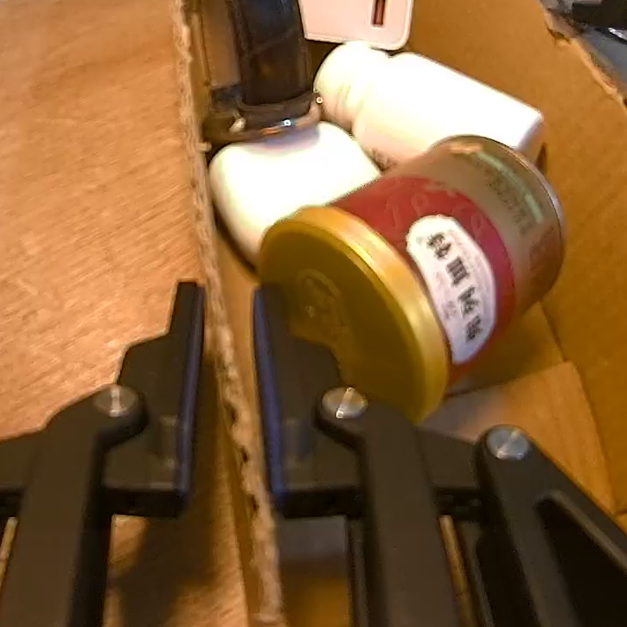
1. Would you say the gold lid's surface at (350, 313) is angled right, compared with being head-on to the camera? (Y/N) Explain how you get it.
Normal (right, down, forward): x=-0.69, y=0.43, z=-0.58
Result: N
